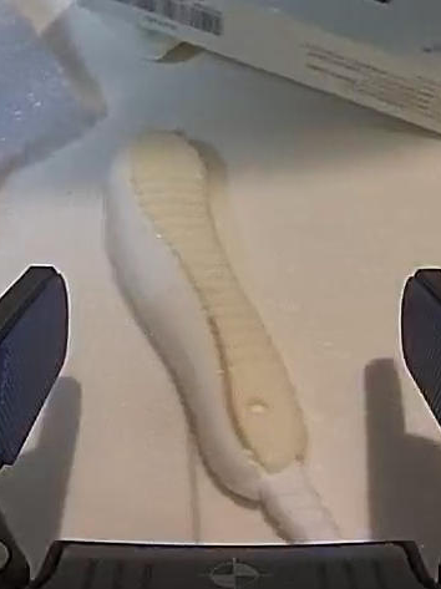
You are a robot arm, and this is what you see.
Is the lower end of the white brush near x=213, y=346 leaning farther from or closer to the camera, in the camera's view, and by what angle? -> closer by 34 degrees
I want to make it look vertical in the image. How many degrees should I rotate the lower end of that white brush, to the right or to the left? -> turn it left by 23 degrees
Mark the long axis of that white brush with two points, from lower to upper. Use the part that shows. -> x=303, y=550 and x=127, y=140
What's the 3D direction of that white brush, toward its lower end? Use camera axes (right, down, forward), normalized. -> x=0.33, y=0.75, z=-0.56
